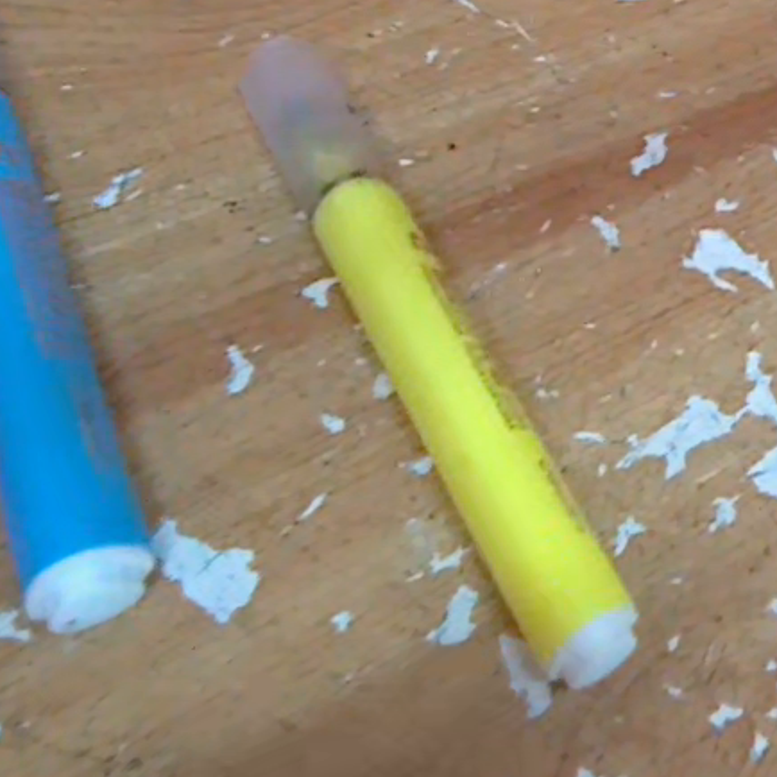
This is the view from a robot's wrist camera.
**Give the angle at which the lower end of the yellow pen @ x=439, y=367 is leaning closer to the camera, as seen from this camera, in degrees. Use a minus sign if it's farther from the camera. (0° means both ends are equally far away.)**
31

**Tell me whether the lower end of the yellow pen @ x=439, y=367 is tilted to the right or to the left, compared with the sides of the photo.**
to the right

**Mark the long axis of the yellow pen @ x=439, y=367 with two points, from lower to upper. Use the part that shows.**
x=607, y=676 and x=263, y=43

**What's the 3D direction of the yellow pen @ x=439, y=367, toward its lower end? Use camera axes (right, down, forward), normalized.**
x=0.40, y=0.77, z=-0.49

